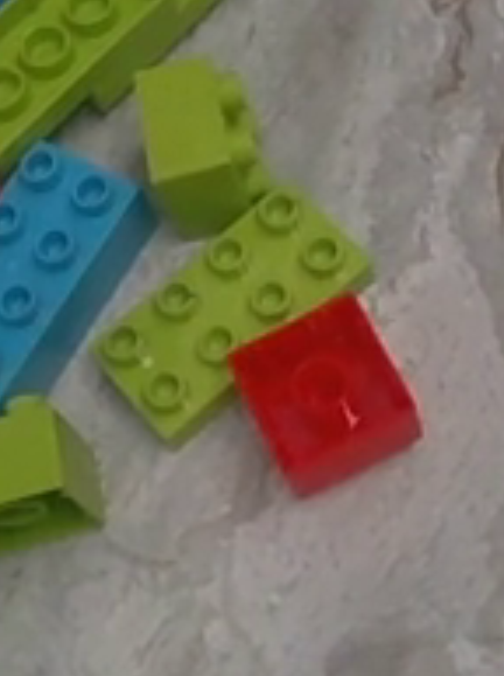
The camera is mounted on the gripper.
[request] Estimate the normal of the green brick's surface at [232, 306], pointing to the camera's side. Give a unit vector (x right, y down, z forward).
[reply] (-0.21, -0.37, -0.91)
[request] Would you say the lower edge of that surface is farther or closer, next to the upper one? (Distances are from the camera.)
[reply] Closer
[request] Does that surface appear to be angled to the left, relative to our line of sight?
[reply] Yes
